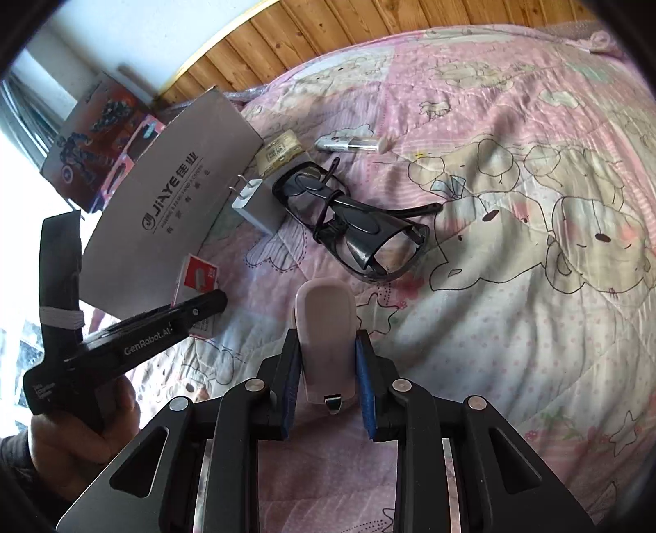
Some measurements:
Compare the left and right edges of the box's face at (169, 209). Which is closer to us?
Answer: the left edge
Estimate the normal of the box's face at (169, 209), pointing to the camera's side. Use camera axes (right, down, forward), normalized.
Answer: x=0.84, y=0.07, z=-0.54
